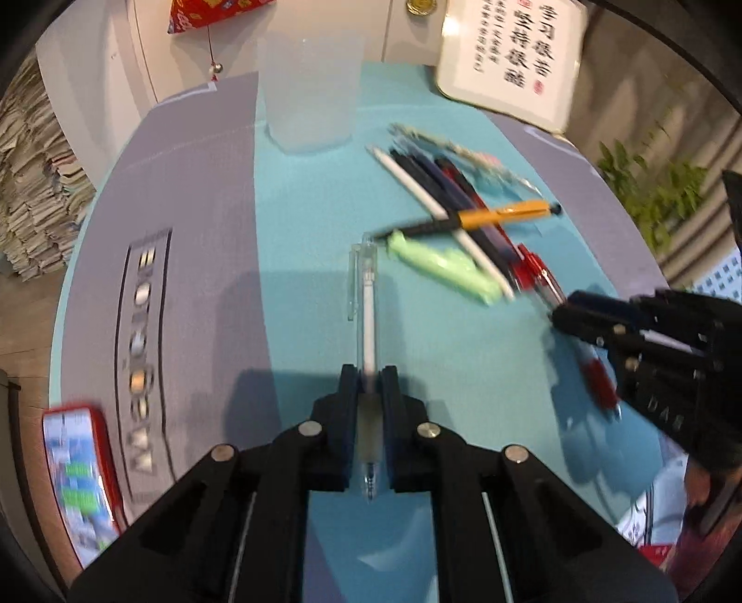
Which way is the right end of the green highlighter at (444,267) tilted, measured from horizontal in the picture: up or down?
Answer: Down
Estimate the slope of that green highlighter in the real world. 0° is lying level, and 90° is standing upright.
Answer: 0°
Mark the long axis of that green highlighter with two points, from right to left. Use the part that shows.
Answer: (501,294) and (386,241)
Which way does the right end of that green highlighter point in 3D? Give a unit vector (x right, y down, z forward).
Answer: (0.91, 0.41, -0.09)
